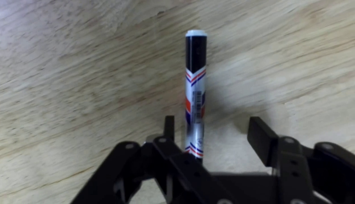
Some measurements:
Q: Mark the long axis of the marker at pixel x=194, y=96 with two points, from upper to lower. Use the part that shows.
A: x=196, y=30 and x=193, y=162
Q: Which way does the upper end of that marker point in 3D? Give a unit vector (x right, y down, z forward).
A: x=0.00, y=-0.97, z=-0.24
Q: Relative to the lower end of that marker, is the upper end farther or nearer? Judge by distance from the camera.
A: nearer
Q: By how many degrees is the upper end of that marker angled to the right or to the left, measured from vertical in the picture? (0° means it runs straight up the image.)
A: 1° right
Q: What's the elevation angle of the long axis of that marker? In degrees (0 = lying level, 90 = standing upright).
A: 2°
